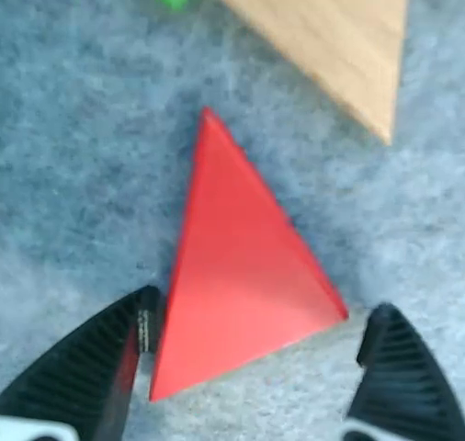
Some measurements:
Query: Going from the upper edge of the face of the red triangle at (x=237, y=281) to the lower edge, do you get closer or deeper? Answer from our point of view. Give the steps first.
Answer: Normal (right, down, forward): (0.04, 0.47, -0.88)
Result: deeper
